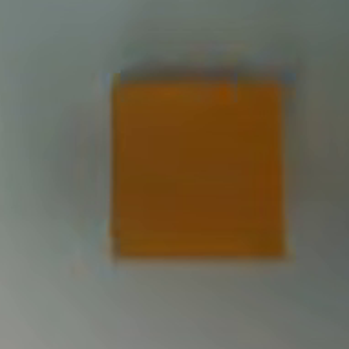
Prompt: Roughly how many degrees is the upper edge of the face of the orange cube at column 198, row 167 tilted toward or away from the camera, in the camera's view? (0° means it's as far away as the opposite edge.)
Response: 4 degrees away.

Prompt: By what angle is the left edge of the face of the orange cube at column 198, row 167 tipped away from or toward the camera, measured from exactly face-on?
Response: 6 degrees toward.

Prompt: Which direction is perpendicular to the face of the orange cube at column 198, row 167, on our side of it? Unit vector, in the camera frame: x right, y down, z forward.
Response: x=0.08, y=-0.07, z=-0.99

